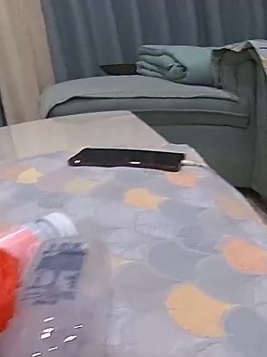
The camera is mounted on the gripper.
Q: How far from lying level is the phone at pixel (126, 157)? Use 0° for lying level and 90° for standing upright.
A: 1 degree.
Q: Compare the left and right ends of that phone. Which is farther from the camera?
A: The left end.
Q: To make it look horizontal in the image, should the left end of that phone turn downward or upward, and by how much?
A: Turn it downward by 3 degrees.
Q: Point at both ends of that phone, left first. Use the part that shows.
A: (68, 157) and (184, 162)
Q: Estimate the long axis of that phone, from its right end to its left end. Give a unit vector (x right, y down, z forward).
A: [-0.97, -0.05, 0.25]
